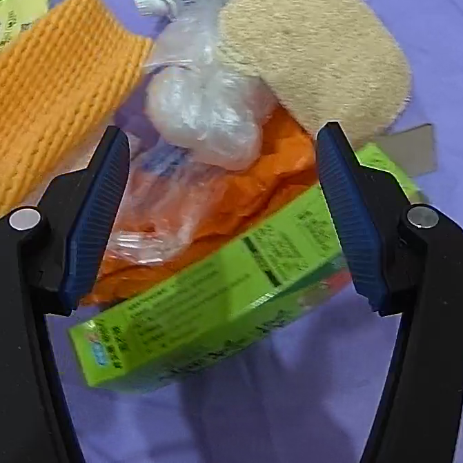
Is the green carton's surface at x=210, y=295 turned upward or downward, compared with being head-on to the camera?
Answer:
upward
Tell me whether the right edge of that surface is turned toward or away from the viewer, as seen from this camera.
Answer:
toward the viewer
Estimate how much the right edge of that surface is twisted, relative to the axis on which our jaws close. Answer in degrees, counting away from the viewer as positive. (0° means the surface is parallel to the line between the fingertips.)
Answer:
-17
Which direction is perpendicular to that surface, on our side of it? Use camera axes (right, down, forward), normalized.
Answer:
(-0.27, -0.29, -0.92)
